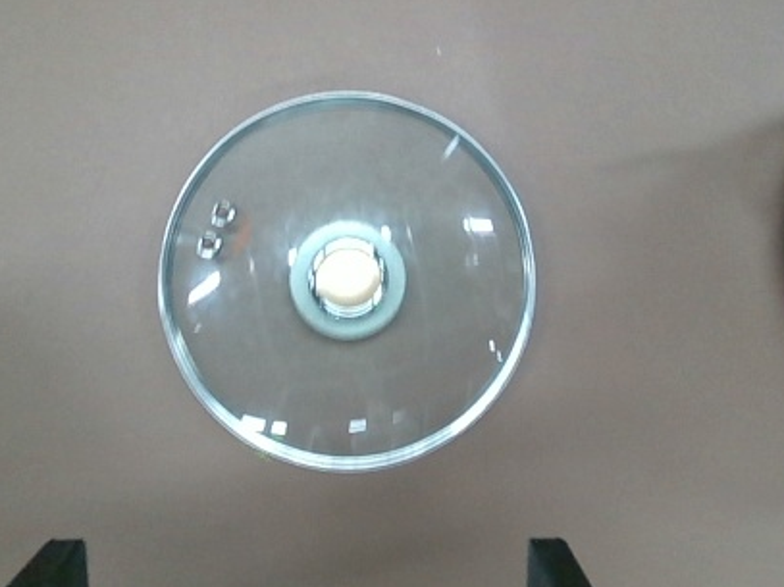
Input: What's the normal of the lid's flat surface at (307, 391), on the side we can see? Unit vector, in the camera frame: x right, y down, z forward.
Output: [0.09, -0.01, -1.00]
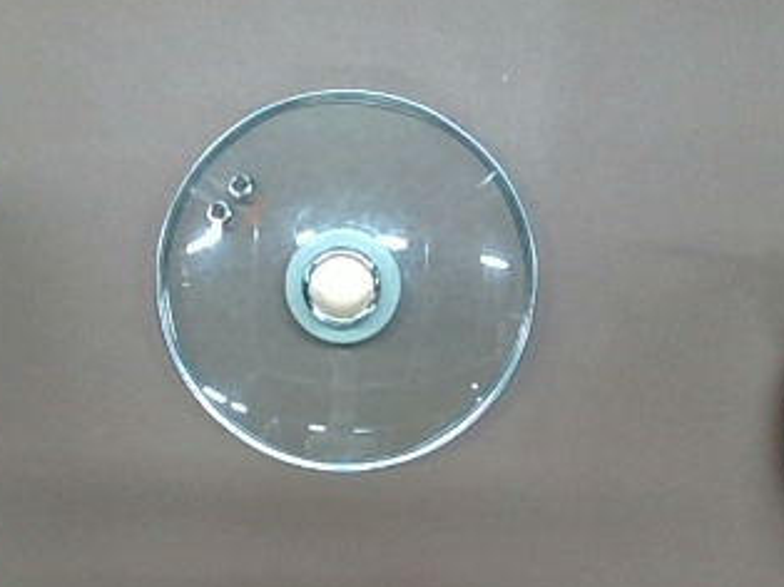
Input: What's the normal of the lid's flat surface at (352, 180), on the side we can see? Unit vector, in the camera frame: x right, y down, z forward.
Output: [0.05, 0.02, -1.00]
